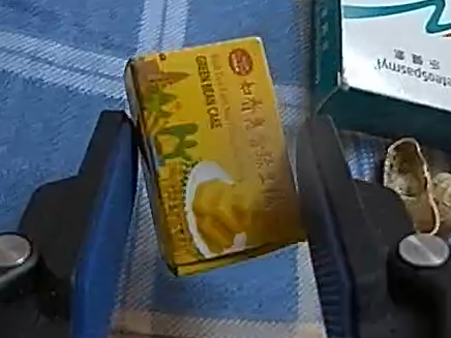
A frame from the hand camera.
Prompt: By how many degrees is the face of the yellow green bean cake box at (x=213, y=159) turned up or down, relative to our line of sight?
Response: up by 7°

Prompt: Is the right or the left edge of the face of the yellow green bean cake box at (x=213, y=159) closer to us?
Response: left

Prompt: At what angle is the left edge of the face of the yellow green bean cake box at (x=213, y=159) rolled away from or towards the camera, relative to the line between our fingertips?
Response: towards by 10°

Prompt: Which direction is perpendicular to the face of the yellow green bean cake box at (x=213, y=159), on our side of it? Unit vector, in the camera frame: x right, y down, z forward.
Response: (0.19, -0.10, -0.98)

